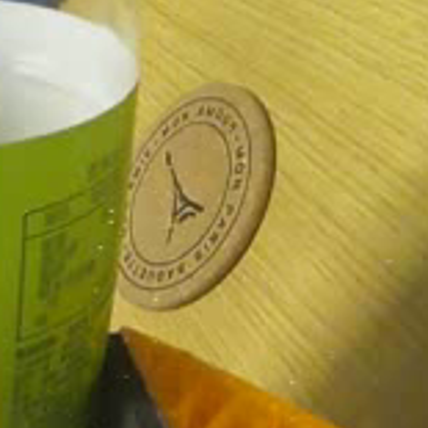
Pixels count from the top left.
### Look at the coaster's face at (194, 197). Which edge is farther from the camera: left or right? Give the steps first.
Normal (right, down, forward): (-0.74, -0.27, -0.61)
Result: the left edge

